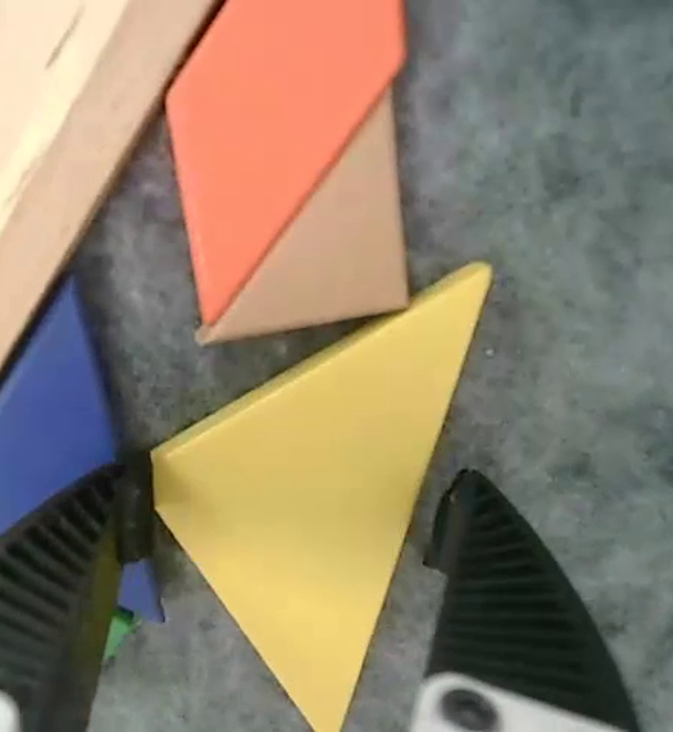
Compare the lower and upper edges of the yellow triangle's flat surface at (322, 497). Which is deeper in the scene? Lower.
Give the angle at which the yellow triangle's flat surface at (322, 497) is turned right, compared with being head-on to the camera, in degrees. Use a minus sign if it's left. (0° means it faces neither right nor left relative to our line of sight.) 12
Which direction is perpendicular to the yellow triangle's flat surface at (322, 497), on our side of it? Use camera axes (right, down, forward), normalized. [0.22, 0.30, -0.93]
